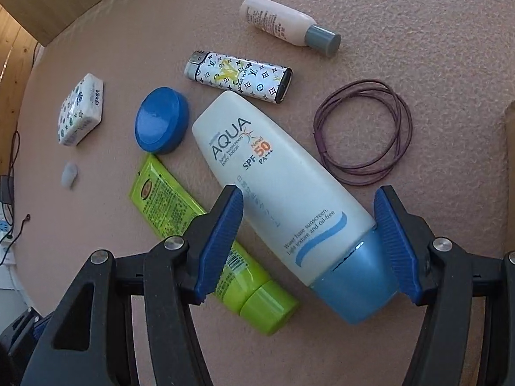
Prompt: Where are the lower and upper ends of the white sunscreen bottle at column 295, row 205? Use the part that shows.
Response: column 383, row 305 and column 215, row 98

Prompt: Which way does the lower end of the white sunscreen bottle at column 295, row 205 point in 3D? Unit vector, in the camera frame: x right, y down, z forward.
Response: x=0.54, y=0.76, z=-0.37

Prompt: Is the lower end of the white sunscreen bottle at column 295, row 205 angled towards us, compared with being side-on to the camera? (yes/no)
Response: Yes.

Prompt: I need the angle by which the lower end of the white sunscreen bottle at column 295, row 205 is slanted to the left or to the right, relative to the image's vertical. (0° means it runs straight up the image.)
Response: Right by 39 deg.

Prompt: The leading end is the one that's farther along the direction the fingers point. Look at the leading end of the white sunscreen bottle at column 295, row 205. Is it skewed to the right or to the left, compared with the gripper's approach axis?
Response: Left.

